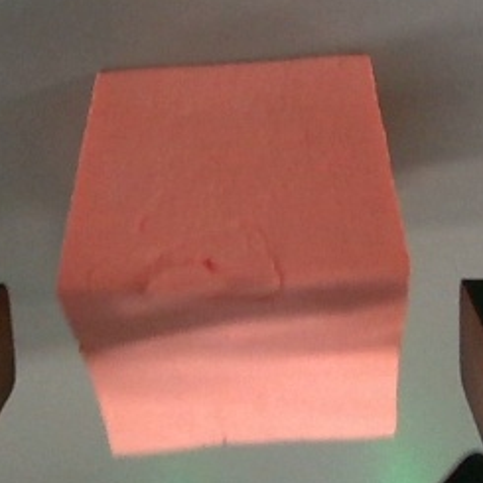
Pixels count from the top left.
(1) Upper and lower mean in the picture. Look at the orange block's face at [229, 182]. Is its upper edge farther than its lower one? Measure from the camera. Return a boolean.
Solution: True
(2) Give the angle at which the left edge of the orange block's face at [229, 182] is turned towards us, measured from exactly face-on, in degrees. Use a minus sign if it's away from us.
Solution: -7
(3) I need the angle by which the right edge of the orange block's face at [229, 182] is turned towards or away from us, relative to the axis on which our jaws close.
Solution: 2° towards
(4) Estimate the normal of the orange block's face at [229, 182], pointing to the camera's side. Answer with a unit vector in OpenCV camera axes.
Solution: (-0.09, -0.56, -0.83)
